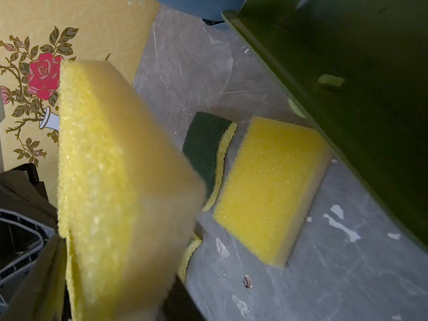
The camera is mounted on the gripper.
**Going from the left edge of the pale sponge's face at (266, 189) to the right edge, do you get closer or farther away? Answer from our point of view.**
closer

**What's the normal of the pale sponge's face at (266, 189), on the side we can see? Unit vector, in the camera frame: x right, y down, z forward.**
[-0.67, -0.23, -0.70]

